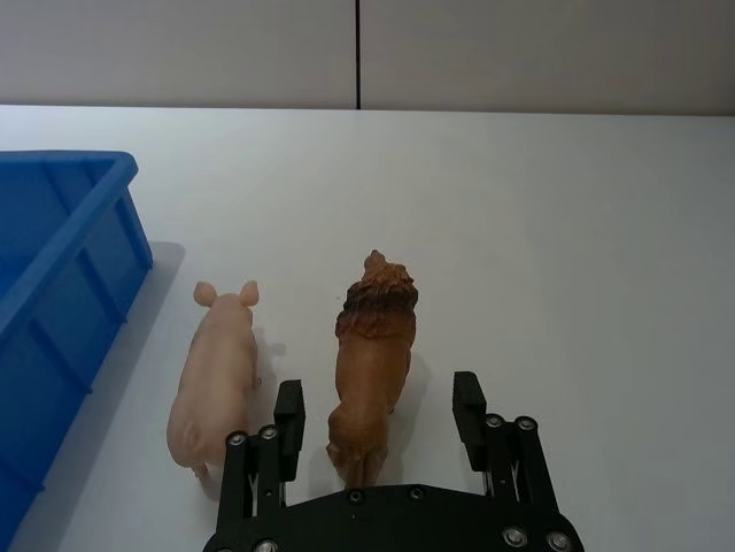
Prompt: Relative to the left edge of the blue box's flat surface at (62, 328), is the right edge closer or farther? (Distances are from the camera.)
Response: Farther.

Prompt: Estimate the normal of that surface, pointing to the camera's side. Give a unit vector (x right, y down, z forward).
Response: (0.99, 0.05, 0.09)

